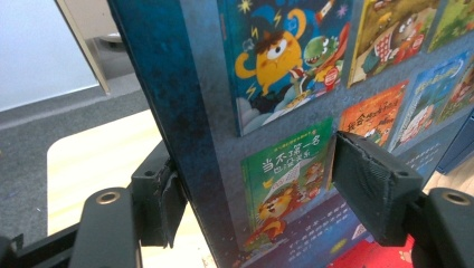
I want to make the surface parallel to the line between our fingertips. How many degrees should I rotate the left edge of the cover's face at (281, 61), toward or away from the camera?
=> turn it away from the camera by 25°
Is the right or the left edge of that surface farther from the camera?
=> right
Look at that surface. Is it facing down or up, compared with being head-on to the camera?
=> down
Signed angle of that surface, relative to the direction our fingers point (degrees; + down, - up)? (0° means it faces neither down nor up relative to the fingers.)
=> 14
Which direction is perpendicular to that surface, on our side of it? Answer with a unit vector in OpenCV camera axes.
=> [0.43, 0.48, -0.77]
